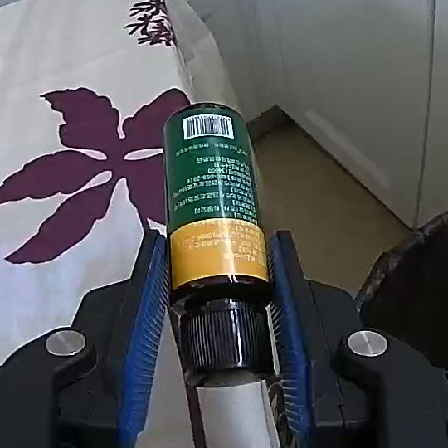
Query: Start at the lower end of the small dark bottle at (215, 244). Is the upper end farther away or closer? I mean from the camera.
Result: Farther away.
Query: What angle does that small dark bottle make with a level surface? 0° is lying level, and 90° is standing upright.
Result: 16°.
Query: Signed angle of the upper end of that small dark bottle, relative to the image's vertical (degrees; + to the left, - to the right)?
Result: 6
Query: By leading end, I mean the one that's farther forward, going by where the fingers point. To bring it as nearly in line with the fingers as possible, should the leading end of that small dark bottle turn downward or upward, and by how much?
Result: Turn it down by 40°.
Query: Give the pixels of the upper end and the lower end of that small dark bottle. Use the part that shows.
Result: (199, 103) and (231, 384)
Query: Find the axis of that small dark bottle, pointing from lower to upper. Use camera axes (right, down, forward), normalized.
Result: (-0.11, -0.91, 0.39)
